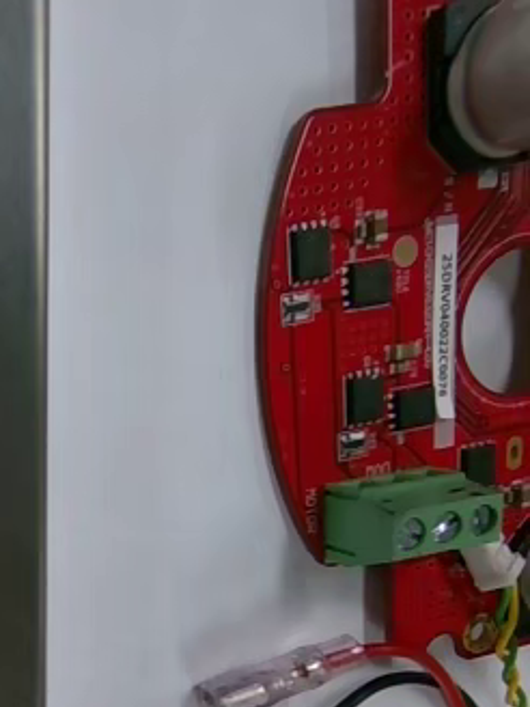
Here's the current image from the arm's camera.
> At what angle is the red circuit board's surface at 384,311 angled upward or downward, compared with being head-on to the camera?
upward by 4 deg
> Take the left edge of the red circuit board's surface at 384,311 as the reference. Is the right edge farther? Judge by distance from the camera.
yes
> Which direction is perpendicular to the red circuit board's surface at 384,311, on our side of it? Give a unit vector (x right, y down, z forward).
x=0.60, y=-0.04, z=-0.80
